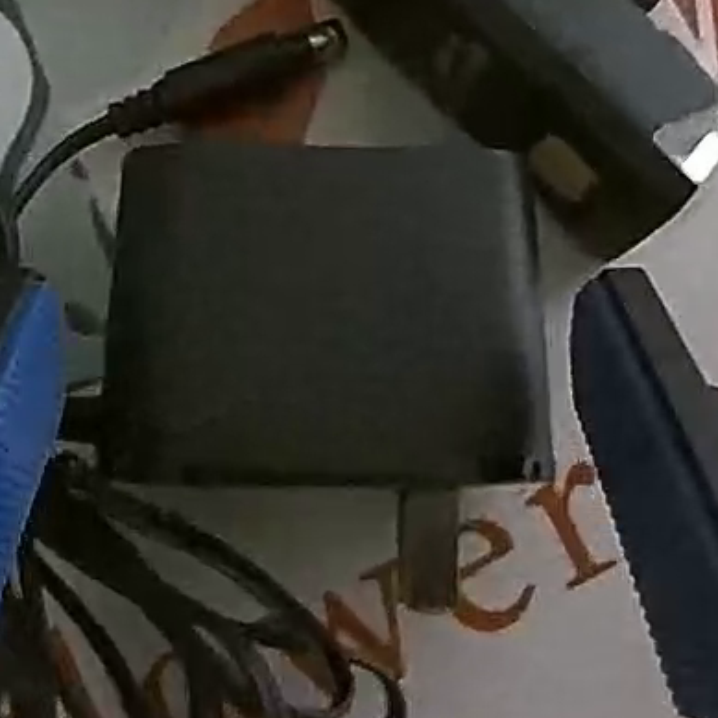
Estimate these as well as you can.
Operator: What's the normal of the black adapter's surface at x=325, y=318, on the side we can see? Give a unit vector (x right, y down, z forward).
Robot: x=0.09, y=-0.22, z=-0.97
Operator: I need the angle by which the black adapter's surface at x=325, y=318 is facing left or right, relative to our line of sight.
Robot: right by 4 deg
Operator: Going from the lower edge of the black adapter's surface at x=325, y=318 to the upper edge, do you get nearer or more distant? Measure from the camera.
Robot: more distant
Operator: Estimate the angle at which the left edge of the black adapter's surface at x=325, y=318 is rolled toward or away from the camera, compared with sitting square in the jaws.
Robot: toward the camera by 2 deg
